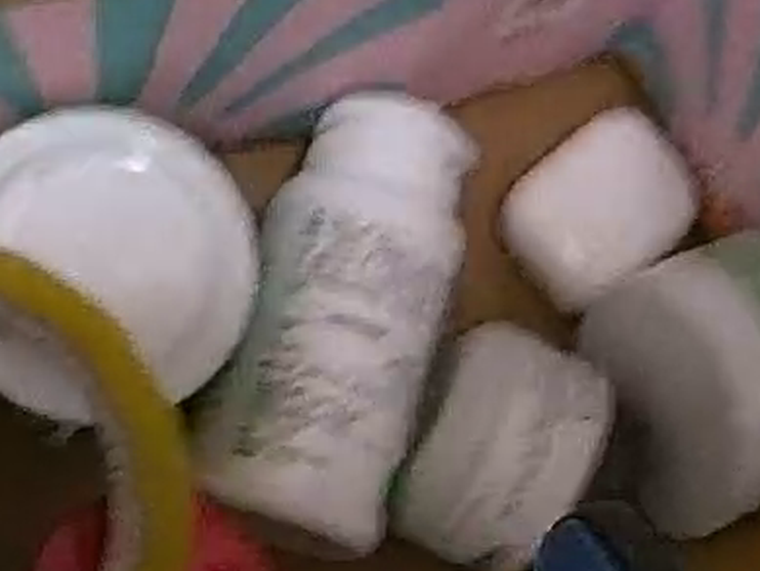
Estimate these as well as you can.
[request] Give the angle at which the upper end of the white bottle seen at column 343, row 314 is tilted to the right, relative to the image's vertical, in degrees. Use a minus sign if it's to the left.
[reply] 17
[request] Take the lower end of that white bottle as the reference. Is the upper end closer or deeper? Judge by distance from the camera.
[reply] deeper
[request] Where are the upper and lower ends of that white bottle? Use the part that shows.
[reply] column 406, row 96 and column 272, row 529
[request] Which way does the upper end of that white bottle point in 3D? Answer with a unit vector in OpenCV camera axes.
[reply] (0.26, -0.88, 0.40)
